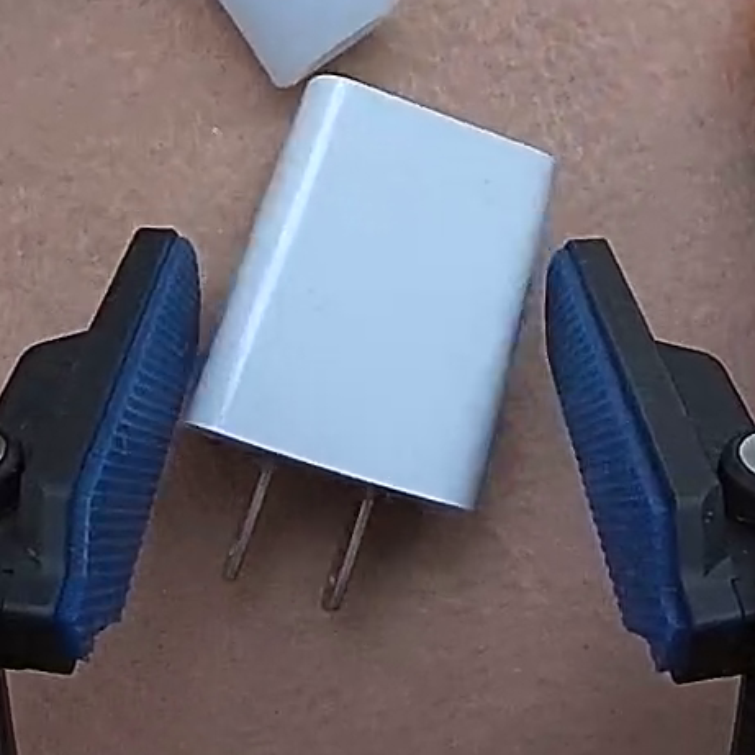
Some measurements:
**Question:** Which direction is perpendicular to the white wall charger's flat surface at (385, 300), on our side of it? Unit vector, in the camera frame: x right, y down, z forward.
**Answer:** [0.25, -0.11, -0.96]

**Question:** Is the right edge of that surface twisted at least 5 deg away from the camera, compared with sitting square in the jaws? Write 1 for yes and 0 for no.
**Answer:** 1

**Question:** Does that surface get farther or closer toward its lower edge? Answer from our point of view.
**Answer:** closer

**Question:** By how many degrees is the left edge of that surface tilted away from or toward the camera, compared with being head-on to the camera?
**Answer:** toward the camera by 15 deg

